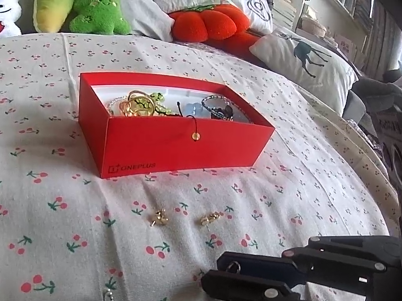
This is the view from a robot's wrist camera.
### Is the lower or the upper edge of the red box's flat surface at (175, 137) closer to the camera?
Upper.

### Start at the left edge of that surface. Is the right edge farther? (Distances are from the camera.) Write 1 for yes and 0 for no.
1

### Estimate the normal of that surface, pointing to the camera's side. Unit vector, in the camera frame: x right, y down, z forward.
[0.50, 0.61, -0.62]

